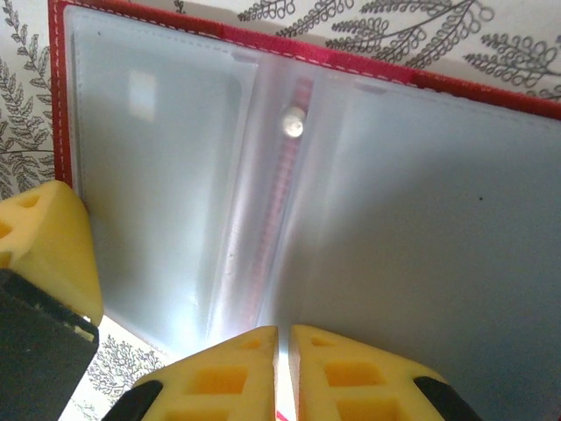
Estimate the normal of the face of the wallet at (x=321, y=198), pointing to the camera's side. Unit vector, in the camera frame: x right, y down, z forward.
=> x=-0.42, y=0.29, z=-0.86
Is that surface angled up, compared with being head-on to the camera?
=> No
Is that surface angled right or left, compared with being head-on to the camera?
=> Left
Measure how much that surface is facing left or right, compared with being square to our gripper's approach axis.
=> Left by 25°
